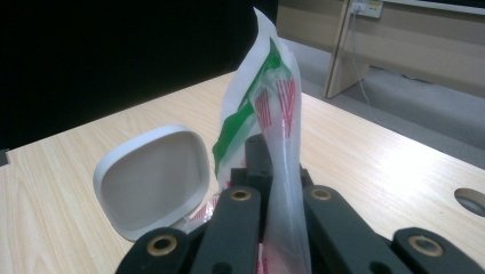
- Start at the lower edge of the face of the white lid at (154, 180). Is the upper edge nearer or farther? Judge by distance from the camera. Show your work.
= Normal (right, down, forward): (0.71, 0.45, -0.54)
Result: nearer
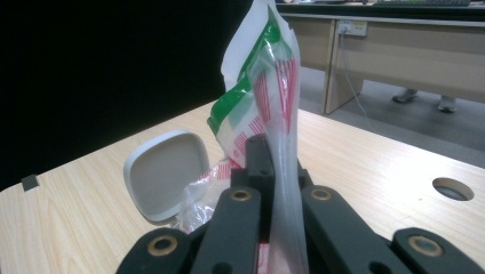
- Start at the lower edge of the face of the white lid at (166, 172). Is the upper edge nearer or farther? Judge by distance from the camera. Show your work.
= Normal (right, down, forward): (0.73, 0.35, -0.59)
Result: nearer
